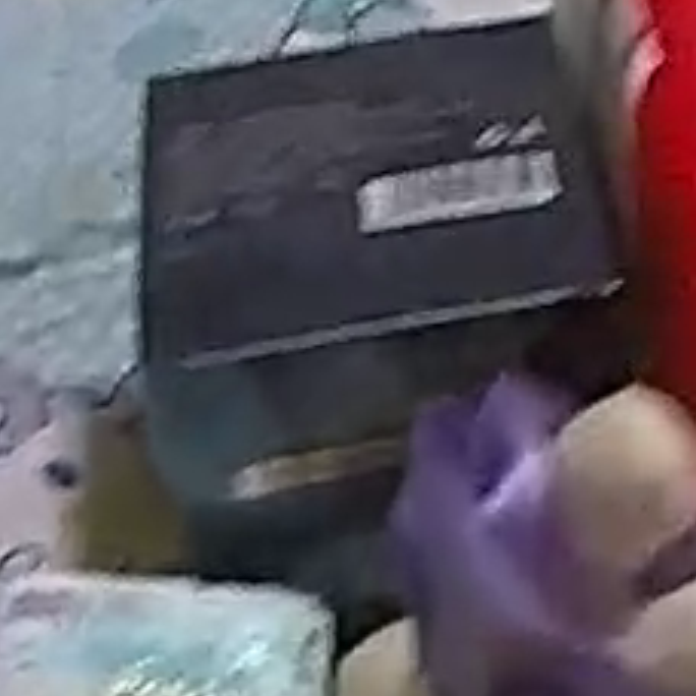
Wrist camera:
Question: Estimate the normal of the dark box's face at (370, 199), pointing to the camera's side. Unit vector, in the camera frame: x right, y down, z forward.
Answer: x=-0.14, y=-0.69, z=-0.71

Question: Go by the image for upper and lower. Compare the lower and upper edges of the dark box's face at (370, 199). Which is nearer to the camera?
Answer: The lower edge.

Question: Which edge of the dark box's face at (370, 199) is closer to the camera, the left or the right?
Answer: The right edge.

